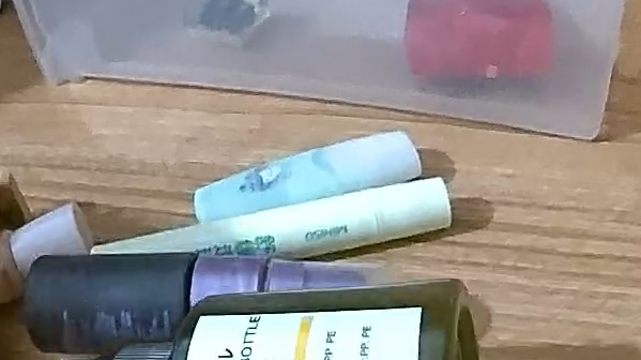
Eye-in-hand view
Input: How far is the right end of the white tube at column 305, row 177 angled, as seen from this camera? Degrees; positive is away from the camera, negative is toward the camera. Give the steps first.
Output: Ends: right column 417, row 149; left column 193, row 206
Axis, left to right (right, down, forward): x=0.96, y=-0.24, z=0.10
Result: 5
